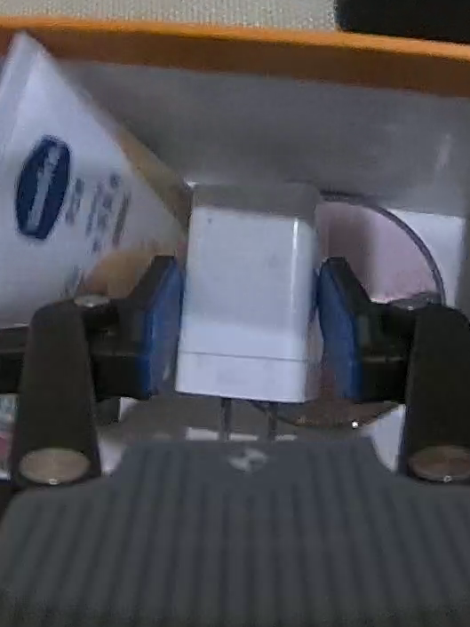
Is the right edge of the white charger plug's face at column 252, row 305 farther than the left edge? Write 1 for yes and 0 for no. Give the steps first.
Normal (right, down, forward): (-0.22, -0.06, -0.97)
Result: 0

